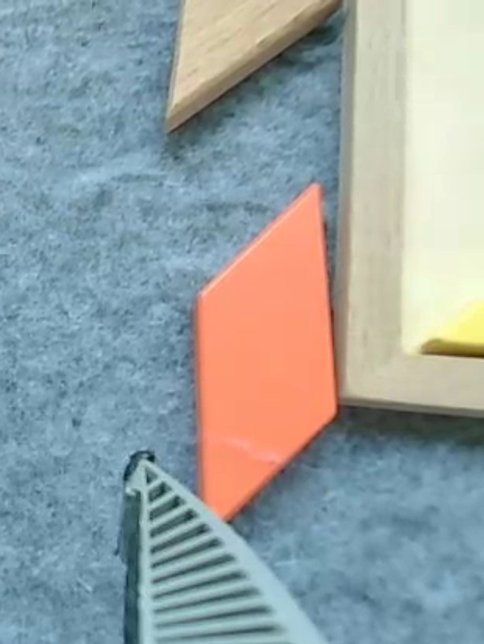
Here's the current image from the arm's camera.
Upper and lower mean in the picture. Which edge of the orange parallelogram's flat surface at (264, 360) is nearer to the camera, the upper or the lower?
The lower edge
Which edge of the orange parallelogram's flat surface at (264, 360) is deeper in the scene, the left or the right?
The right edge
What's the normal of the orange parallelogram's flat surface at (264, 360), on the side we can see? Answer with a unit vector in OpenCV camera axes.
(0.15, -0.29, -0.95)
